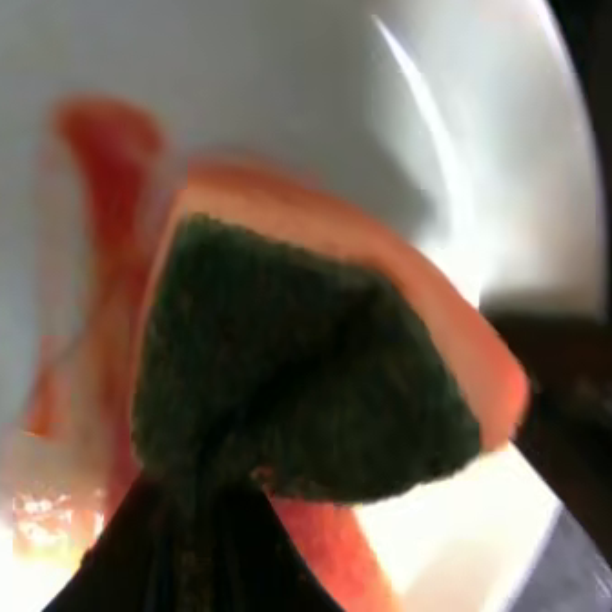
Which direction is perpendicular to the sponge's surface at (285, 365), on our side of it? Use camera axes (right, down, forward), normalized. x=0.25, y=0.23, z=-0.94
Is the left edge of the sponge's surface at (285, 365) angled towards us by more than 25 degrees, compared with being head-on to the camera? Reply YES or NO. NO
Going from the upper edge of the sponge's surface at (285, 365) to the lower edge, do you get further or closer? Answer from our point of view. Further
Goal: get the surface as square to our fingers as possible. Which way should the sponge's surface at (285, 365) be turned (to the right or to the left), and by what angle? Turn it left by 4 degrees
